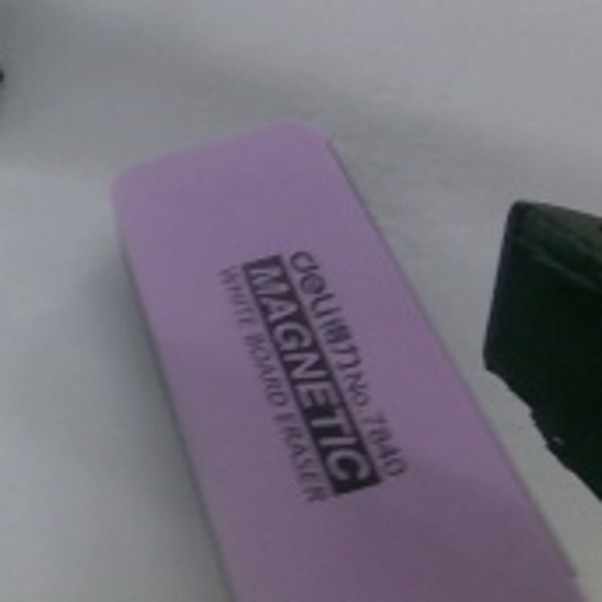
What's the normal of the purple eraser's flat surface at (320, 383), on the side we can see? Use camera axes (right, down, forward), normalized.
x=0.09, y=-0.44, z=-0.89
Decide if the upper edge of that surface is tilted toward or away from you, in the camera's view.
away from me
